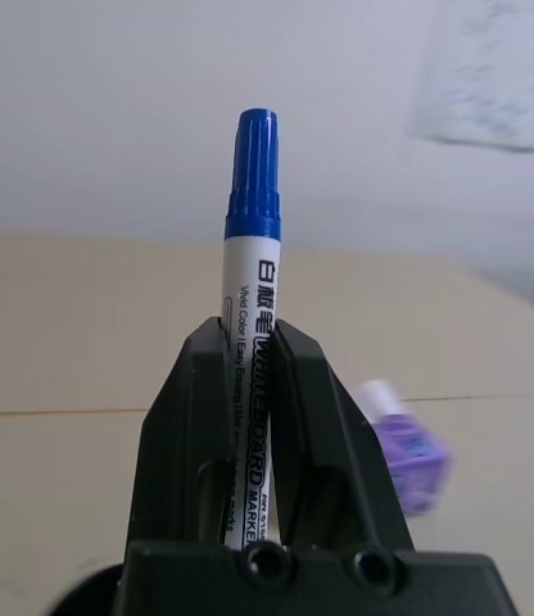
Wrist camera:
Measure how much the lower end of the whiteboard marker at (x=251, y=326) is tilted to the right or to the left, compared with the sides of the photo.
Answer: 0°
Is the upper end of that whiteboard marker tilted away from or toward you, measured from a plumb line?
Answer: away
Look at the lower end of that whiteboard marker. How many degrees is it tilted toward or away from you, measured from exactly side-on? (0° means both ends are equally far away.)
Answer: toward by 4°
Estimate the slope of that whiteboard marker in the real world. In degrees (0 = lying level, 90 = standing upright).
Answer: 58°
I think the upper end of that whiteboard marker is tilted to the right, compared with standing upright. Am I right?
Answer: no
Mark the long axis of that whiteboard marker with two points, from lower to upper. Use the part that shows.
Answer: (x=250, y=549) and (x=252, y=109)
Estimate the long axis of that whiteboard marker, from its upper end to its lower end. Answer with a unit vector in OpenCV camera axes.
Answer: [0.00, 0.99, -0.10]
